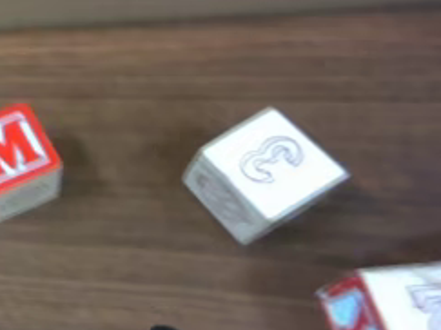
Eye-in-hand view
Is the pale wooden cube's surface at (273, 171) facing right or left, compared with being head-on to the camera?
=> right
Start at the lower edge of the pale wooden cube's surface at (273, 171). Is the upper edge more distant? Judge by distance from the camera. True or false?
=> true
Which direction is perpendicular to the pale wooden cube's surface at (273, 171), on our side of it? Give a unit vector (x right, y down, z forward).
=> [0.28, -0.39, -0.88]
